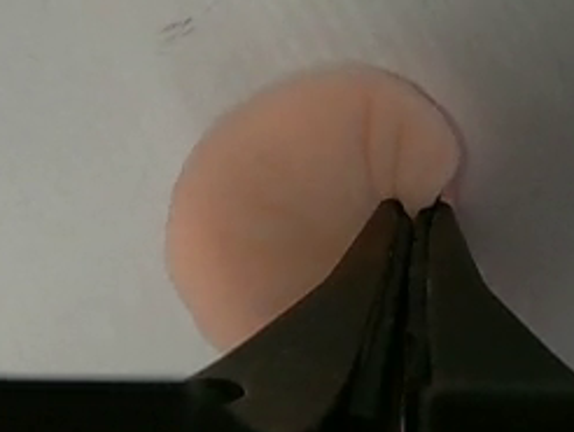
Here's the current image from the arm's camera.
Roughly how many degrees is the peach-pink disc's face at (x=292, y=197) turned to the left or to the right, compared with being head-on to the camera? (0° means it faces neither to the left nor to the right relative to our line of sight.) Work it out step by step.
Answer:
Normal (right, down, forward): [-0.49, 0.28, -0.83]
Result: 30 degrees left.
